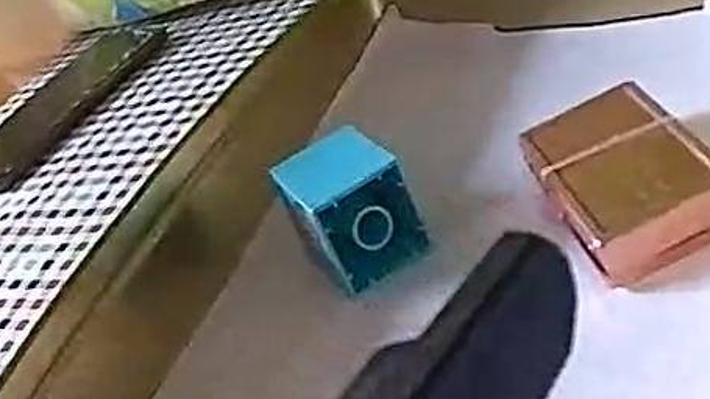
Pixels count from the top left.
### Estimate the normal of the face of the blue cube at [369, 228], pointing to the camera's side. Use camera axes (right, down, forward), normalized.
x=0.39, y=0.31, z=-0.87

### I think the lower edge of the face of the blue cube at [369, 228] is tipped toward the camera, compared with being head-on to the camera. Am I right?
no

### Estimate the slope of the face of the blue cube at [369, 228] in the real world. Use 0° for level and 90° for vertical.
89 degrees

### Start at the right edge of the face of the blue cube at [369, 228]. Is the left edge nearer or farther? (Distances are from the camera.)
nearer

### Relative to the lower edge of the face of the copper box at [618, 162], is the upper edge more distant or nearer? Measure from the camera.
more distant

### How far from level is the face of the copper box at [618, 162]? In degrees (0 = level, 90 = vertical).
3 degrees

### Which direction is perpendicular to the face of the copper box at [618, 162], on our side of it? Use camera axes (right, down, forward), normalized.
x=-0.42, y=-0.78, z=-0.46

